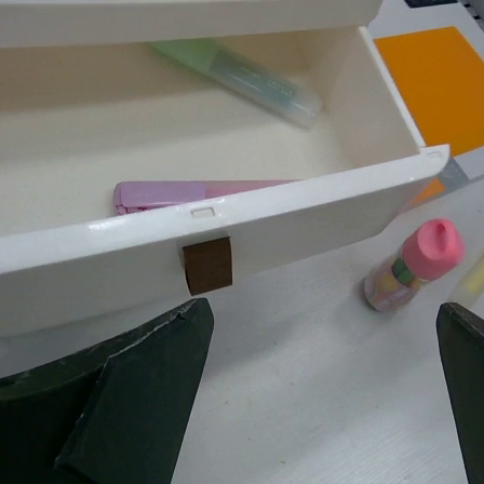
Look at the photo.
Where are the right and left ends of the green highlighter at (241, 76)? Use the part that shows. (318, 114) and (154, 33)
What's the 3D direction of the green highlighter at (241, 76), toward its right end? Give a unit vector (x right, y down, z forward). x=0.92, y=0.38, z=0.01
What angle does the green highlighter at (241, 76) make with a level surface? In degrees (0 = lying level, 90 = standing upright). 5°
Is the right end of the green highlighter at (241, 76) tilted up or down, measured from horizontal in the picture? Down
